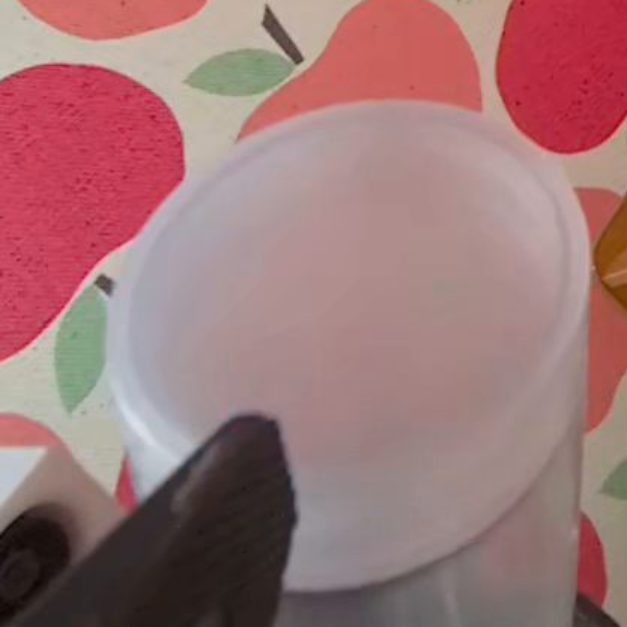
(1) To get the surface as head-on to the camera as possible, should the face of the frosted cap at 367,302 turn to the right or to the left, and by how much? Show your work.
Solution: Normal (right, down, forward): (-0.26, -0.28, -0.93)
Result: Turn it 13° right
